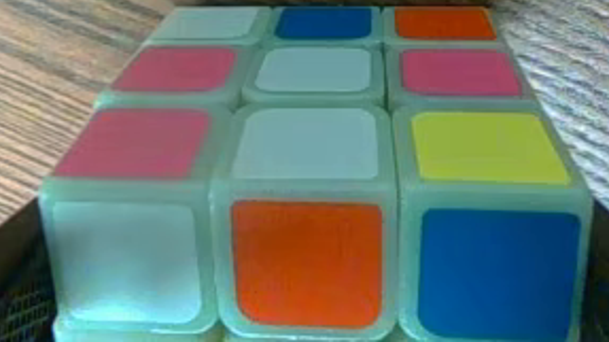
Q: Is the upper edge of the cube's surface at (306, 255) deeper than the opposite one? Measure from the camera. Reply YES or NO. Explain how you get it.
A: Normal (right, down, forward): [-0.06, 0.47, -0.88]
Result: NO
